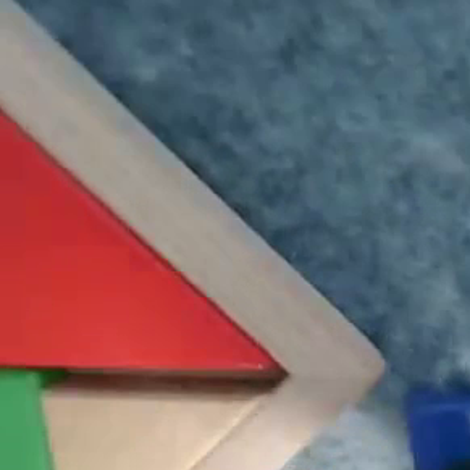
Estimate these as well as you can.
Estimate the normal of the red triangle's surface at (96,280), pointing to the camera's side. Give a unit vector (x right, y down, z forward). [-0.34, 0.18, -0.92]
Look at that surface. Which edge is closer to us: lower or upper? The upper edge.
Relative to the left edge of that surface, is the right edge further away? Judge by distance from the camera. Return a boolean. False
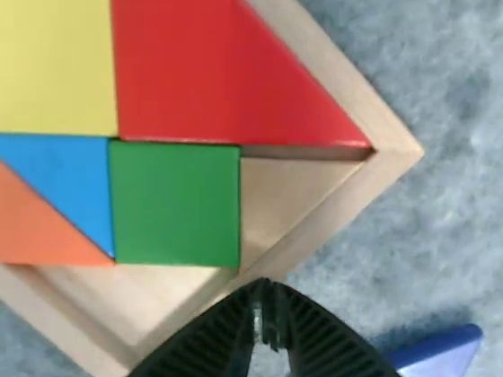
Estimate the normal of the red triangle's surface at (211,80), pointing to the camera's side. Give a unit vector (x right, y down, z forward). [-0.08, 0.14, -0.99]
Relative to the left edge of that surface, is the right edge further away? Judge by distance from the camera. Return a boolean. False
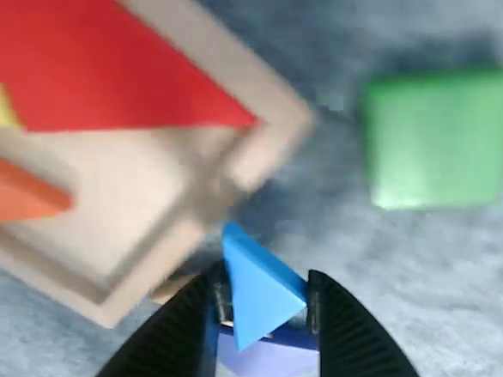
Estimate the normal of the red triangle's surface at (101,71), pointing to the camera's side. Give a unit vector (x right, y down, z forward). [-0.14, 0.48, -0.87]
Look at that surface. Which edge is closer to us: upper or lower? The upper edge.
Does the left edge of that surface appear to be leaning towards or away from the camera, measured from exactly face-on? Away from the camera.
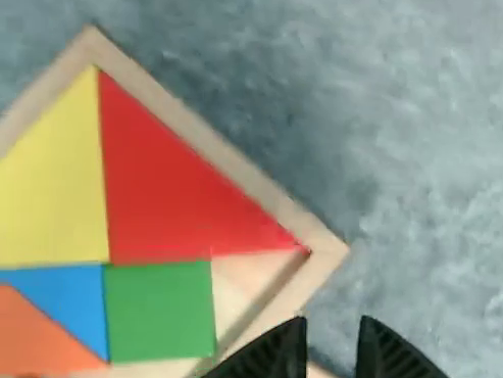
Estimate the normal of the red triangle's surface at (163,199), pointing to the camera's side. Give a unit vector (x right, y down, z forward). [-0.08, -0.13, -0.99]
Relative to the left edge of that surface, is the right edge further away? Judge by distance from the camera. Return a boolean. False
